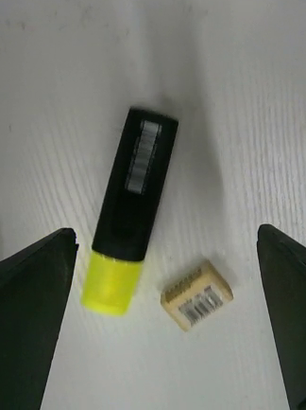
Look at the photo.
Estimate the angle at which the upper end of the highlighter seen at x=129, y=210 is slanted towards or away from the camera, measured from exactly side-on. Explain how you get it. Ends: upper x=153, y=112; lower x=104, y=313
Axis, lower to upper (right, down, forward): (0.24, -0.94, -0.24)
Result: 17 degrees towards
